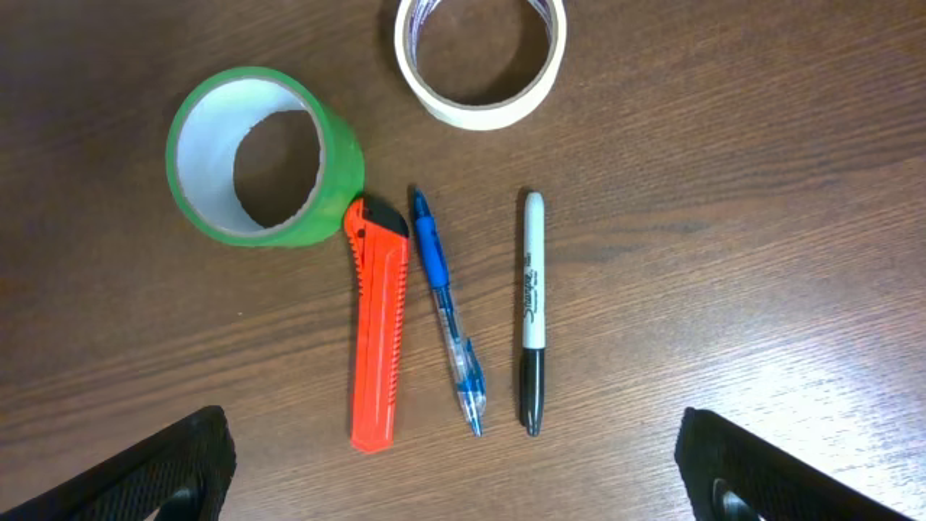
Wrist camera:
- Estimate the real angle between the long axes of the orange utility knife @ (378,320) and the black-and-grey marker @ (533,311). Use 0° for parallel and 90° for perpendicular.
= 4°
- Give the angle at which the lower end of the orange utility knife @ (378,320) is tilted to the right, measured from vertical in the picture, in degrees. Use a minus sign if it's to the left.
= -2
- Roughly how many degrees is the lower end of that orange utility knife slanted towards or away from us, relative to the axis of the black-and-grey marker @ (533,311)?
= Away from us by 4°
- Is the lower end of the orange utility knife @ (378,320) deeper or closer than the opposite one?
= Deeper
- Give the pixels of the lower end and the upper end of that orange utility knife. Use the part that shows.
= (374,452) and (382,196)
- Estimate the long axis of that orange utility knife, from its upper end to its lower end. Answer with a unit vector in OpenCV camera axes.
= [-0.05, 0.99, 0.09]
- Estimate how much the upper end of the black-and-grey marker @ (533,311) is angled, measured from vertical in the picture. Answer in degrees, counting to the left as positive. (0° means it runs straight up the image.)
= -1
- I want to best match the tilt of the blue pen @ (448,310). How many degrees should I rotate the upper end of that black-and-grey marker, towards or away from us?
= Turn it towards us by 3°
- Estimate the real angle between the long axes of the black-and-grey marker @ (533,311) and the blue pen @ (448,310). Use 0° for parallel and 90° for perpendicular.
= 16°
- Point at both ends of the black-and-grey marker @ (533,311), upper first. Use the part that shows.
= (535,193) and (531,436)
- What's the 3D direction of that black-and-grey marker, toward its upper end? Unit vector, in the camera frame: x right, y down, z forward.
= [0.01, -1.00, -0.03]
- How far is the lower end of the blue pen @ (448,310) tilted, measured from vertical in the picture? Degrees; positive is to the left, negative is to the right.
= -16
